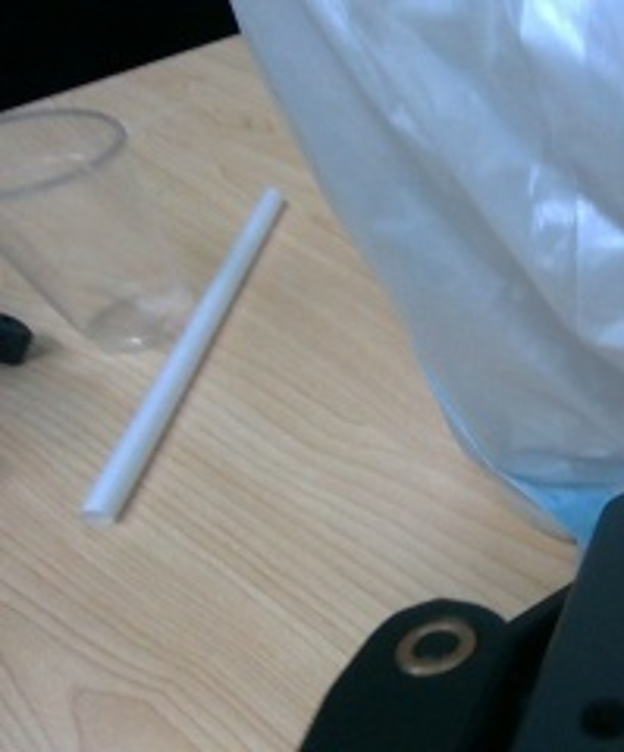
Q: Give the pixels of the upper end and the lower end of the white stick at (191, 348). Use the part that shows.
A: (278, 191) and (94, 523)
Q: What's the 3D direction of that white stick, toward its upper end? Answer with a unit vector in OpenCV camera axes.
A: [0.24, -0.73, 0.64]
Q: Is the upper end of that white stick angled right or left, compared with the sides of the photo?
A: right
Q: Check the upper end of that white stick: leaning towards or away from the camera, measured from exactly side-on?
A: away
